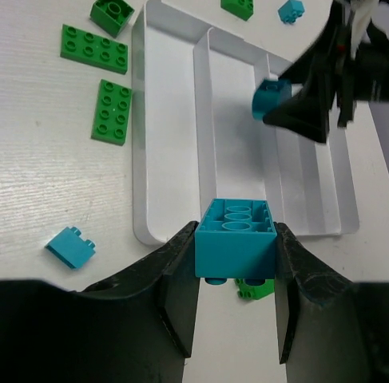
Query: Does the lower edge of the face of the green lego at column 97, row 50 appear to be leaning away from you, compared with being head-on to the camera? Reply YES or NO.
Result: NO
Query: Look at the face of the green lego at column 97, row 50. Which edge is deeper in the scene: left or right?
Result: Right.
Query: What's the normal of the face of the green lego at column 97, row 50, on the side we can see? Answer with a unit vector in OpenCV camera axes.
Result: [0.45, -0.18, -0.88]
